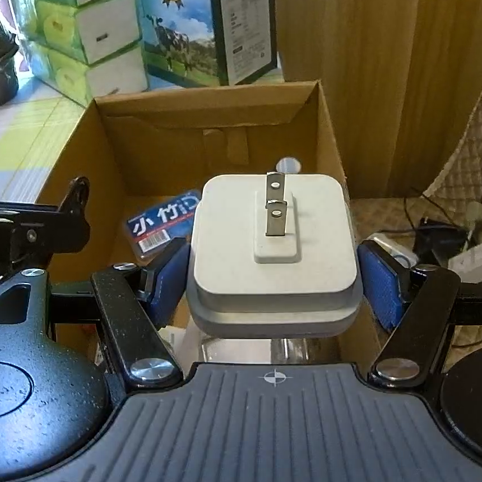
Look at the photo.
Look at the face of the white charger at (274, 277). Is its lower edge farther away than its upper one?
nope
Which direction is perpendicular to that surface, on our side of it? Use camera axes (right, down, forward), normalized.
(-0.03, -0.58, -0.81)
